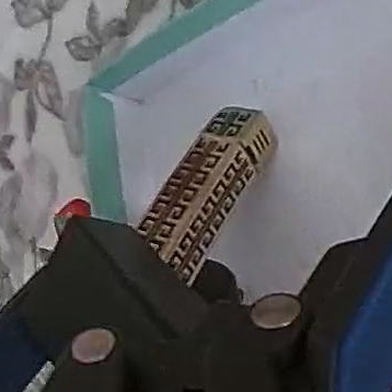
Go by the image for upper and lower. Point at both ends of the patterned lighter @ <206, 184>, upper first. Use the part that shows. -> <256, 107> and <158, 263>
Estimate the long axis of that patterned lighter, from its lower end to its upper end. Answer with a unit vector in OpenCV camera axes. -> [0.53, -0.77, 0.35]
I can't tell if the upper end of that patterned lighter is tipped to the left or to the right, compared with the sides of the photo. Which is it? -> right
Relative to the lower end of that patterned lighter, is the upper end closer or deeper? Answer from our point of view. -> deeper
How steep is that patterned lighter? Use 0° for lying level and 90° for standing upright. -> 34°
